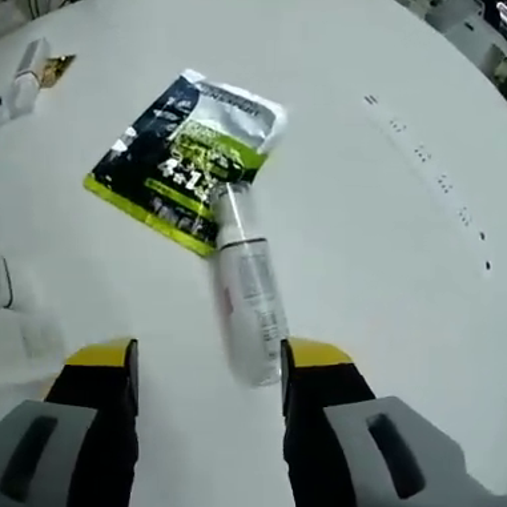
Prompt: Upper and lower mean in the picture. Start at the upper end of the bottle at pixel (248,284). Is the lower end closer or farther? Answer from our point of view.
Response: Closer

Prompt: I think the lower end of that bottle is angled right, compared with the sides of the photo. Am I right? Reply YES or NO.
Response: YES

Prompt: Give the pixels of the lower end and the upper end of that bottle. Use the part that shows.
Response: (266,385) and (229,182)

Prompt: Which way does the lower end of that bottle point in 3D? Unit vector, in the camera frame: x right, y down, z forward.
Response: (0.19, 0.95, -0.25)

